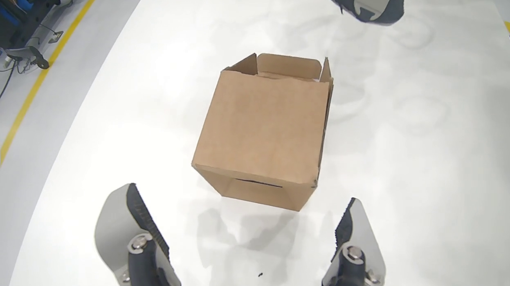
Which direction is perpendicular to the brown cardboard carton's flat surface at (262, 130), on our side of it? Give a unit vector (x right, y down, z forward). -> [-0.06, -0.49, -0.87]
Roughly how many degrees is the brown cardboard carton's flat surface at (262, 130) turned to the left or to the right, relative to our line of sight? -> To the left by 2°
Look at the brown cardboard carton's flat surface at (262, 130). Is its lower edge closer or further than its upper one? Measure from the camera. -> Closer
